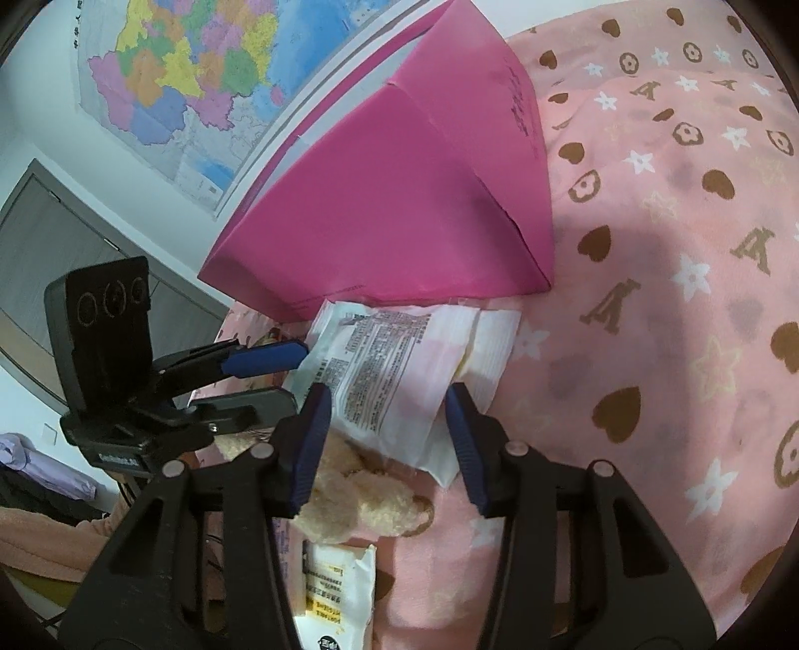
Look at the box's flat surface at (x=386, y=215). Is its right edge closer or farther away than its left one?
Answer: Closer
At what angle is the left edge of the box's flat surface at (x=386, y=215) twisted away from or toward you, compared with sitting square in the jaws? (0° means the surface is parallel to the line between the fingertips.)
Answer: 17 degrees away from me
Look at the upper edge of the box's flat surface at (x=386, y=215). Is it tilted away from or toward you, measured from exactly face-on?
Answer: Toward me
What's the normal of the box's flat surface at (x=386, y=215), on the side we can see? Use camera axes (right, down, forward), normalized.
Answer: x=-0.27, y=0.89, z=-0.37
